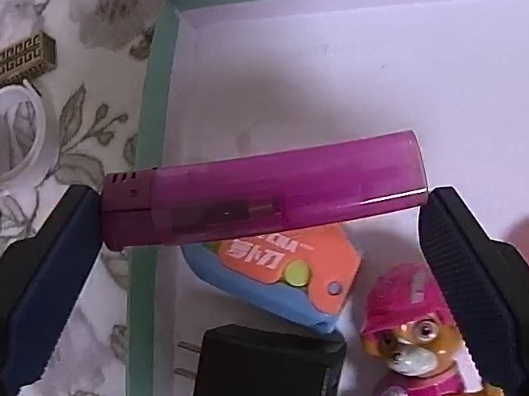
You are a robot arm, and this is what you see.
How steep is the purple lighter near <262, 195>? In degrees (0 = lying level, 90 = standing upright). 8°
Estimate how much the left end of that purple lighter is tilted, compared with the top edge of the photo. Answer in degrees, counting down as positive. 9
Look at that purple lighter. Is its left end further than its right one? yes
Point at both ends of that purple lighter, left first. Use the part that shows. <99, 215> and <423, 166>
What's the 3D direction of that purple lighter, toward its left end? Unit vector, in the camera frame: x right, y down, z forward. (-0.98, 0.15, 0.13)
